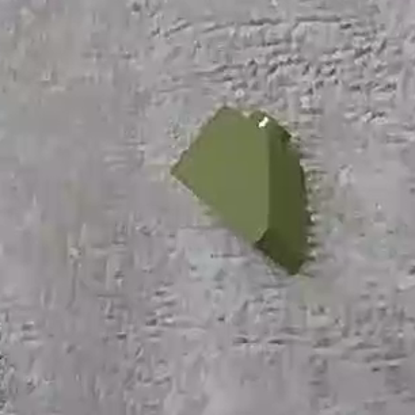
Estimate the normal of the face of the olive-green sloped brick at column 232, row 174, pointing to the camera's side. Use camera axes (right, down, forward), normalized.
(-0.57, -0.35, -0.74)
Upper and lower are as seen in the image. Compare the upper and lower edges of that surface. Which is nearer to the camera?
The lower edge.
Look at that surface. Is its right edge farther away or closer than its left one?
Closer.
